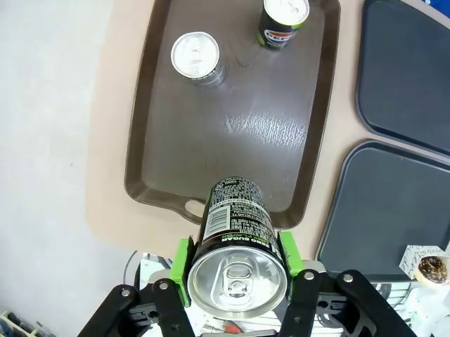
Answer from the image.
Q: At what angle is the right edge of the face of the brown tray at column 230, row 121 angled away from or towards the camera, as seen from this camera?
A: towards the camera by 2 deg
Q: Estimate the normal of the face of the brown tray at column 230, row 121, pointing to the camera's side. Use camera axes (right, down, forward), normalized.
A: x=-0.06, y=0.20, z=-0.98
